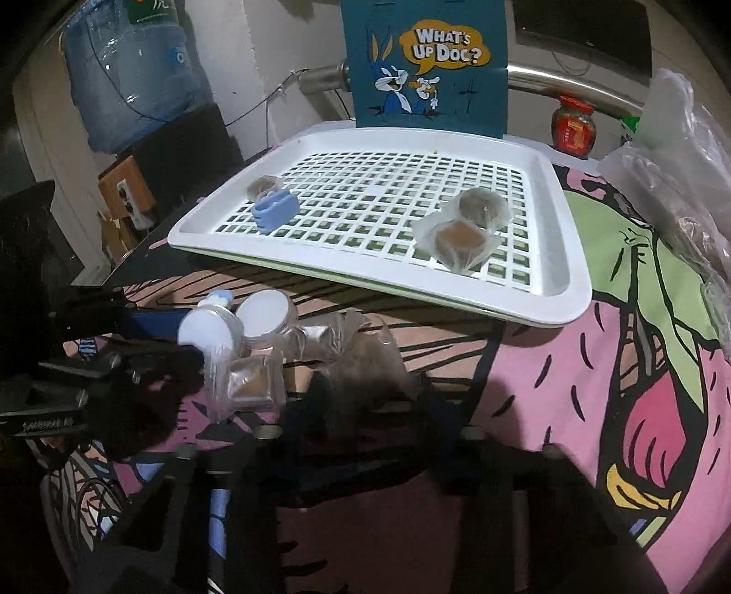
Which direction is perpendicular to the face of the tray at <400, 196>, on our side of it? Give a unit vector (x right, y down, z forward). (-0.13, -0.66, -0.74)
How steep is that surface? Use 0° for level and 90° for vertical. 0°
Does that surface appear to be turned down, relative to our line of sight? nope
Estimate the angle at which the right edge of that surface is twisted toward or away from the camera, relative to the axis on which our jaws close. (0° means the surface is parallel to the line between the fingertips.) 7° toward the camera
